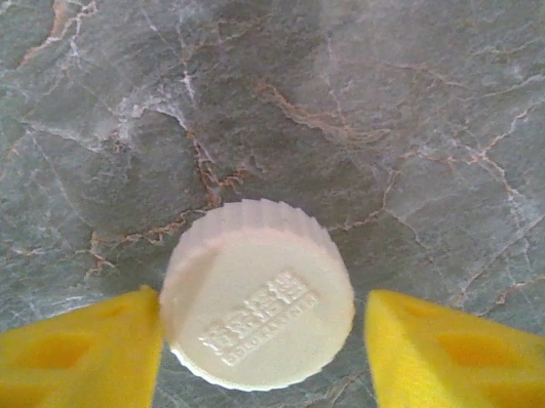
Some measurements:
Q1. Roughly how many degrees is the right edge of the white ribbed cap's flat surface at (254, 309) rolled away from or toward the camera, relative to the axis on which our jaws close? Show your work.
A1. Normal (right, down, forward): [0.03, 0.39, -0.92]
Line between the fingertips: [1.00, 0.00, 0.02]
Result: 0 degrees

